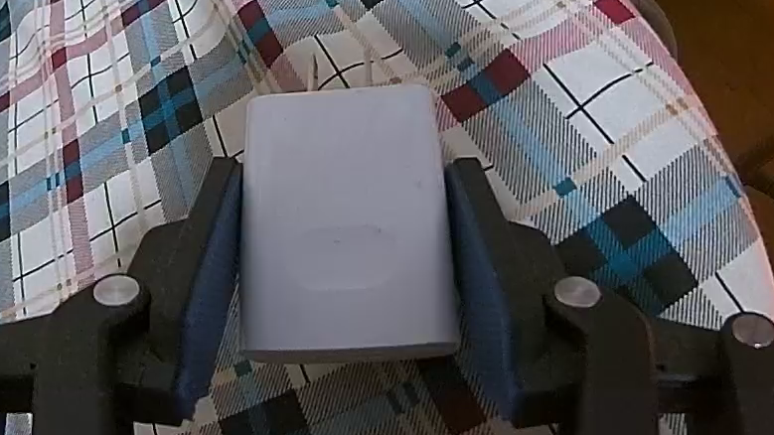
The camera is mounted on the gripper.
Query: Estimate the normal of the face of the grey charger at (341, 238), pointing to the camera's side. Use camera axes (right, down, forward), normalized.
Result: x=-0.03, y=-0.25, z=-0.97
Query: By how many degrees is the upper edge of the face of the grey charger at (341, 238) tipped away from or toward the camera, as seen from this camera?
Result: 13 degrees away
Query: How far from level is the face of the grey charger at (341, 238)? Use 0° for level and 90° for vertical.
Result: 16 degrees
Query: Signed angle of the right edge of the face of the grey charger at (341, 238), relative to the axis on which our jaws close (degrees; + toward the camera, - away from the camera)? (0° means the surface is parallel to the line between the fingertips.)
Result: 6
